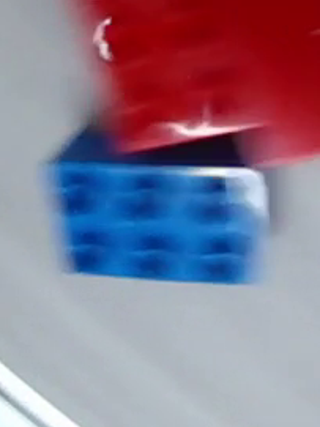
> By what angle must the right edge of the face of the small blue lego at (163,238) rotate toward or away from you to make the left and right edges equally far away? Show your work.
Normal (right, down, forward): [-0.21, 0.48, -0.85]
Result: Turn it 14 degrees away from me
